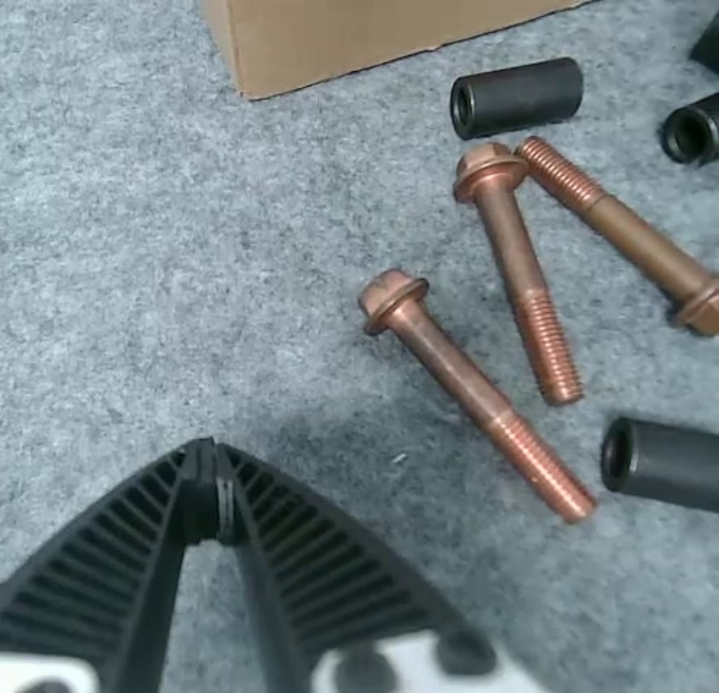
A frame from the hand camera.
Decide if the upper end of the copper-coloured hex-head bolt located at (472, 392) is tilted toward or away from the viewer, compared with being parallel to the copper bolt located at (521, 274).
Toward.
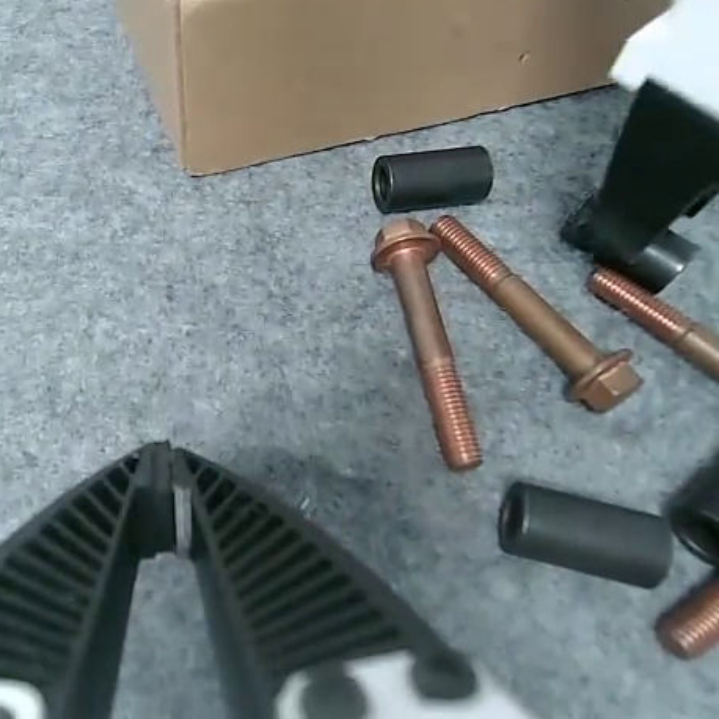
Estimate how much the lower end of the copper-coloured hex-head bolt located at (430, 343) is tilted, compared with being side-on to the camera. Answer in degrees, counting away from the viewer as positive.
-22
